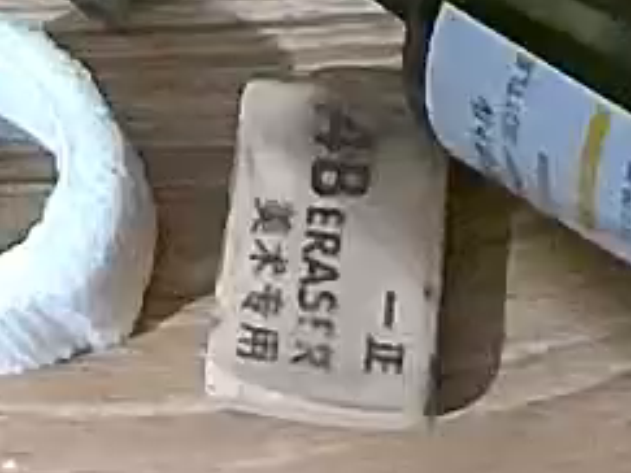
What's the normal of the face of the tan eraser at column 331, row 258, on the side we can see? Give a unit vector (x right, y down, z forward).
[-0.09, -0.29, -0.95]
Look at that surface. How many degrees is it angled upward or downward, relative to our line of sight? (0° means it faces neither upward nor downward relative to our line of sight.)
upward by 16°
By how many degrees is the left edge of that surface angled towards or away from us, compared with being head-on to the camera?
away from us by 5°
